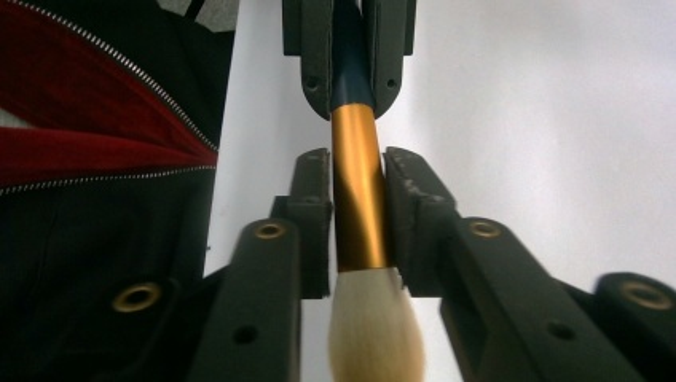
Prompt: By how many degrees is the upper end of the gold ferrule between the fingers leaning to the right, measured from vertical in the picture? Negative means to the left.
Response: -3

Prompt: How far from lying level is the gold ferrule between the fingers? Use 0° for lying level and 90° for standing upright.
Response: 1 degree

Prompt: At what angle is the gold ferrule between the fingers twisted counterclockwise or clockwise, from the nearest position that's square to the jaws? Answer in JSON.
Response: {"direction": "CCW", "degrees": 3}

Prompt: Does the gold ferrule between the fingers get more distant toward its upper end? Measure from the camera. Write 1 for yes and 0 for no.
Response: 1

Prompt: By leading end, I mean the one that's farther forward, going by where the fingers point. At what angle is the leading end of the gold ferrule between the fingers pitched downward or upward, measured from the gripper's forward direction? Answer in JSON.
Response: {"direction": "up", "degrees": 55}

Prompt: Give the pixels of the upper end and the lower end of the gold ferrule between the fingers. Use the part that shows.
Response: (353, 104) and (363, 269)

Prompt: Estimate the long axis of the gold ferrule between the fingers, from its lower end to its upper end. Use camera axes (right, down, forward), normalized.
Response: [-0.04, -0.96, 0.29]

